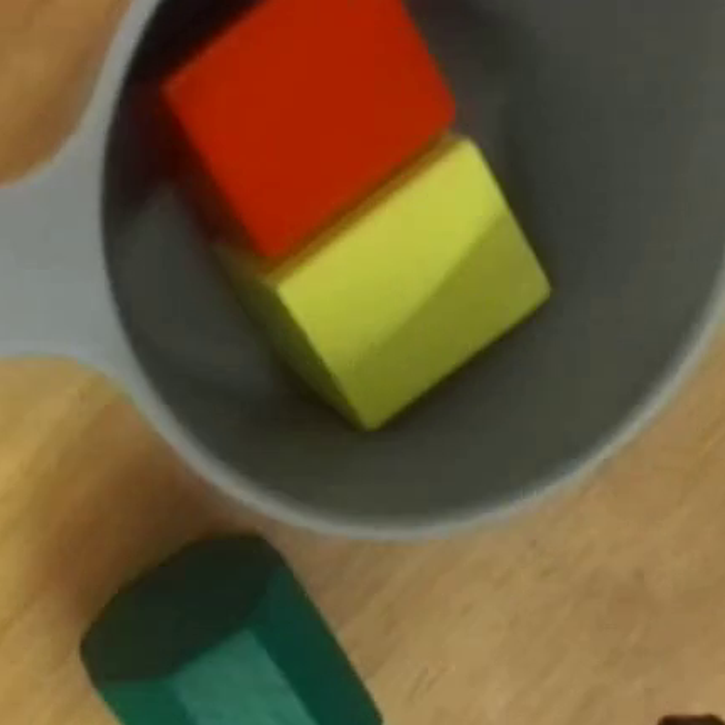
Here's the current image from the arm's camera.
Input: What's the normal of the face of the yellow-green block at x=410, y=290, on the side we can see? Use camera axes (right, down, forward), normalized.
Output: x=0.37, y=0.27, z=-0.89
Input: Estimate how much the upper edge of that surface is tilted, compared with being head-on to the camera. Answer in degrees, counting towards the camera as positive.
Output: 14
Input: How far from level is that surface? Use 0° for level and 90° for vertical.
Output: 5°
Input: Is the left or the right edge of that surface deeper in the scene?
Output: right
